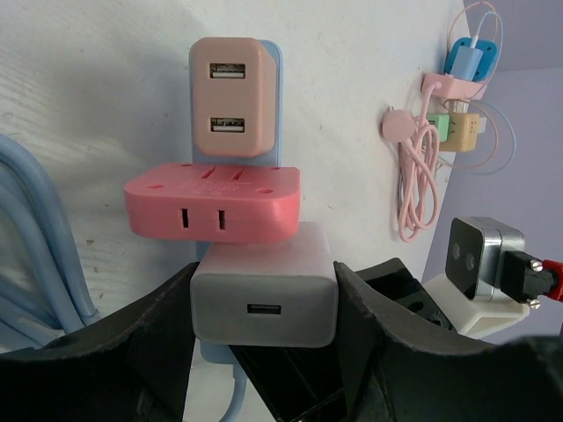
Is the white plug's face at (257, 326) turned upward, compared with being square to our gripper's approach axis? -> yes
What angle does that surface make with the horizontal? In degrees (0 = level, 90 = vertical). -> 53 deg
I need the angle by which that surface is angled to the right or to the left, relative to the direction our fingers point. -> left by 4 deg
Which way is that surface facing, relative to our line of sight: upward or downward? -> down
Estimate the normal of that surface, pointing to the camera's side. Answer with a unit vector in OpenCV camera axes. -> x=-0.06, y=0.29, z=-0.96
